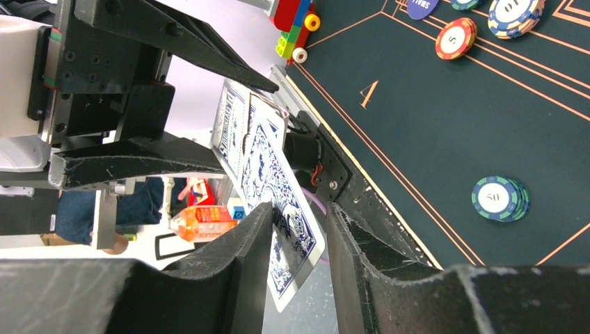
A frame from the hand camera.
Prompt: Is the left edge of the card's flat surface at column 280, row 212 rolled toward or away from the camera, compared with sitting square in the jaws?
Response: away from the camera

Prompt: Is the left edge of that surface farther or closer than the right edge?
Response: farther

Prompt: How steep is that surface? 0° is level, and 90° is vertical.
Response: 4 degrees

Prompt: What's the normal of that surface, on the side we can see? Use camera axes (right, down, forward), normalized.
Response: x=-0.84, y=0.01, z=-0.54

